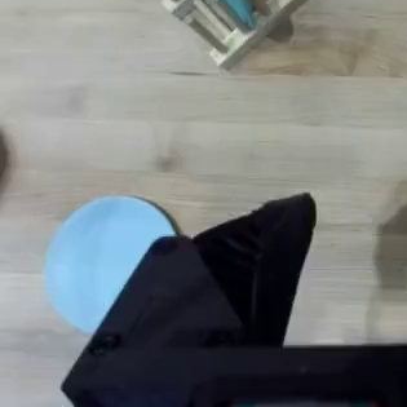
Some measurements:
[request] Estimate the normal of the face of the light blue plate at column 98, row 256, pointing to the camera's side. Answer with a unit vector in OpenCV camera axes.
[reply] [-0.43, -0.06, -0.90]
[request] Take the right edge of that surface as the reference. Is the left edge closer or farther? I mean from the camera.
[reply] Farther
